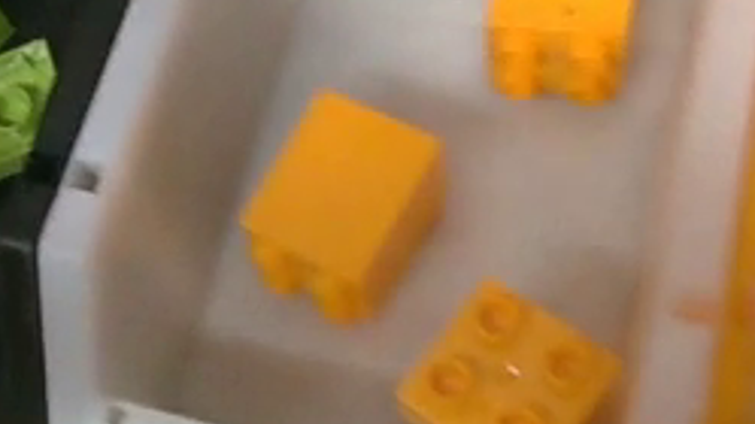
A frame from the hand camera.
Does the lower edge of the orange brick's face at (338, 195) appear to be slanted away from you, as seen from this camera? no
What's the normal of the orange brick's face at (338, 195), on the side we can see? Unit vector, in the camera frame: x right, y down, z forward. x=-0.05, y=-0.36, z=-0.93
